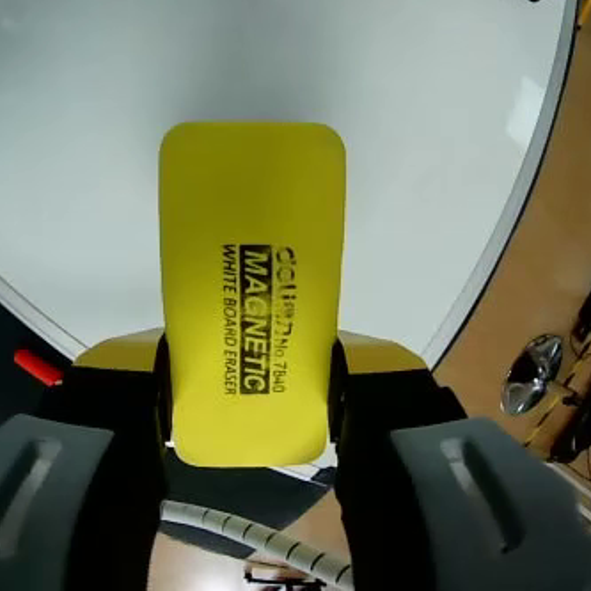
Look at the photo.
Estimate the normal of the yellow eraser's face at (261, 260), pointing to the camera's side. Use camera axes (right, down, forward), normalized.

x=0.18, y=0.23, z=-0.96

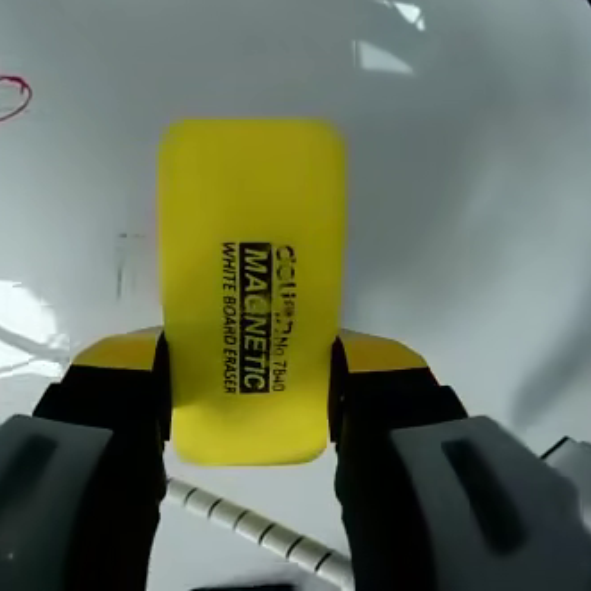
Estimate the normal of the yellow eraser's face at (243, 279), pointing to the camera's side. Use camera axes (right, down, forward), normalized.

x=0.18, y=0.13, z=-0.97

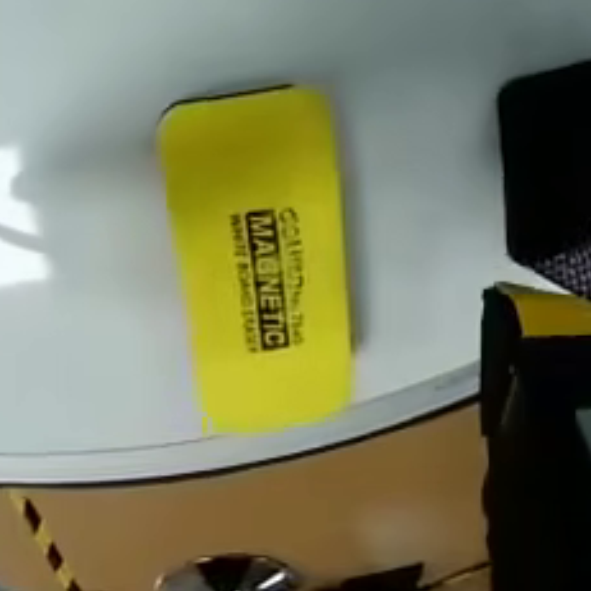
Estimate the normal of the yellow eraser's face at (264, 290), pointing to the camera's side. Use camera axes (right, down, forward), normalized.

x=0.17, y=0.39, z=-0.91

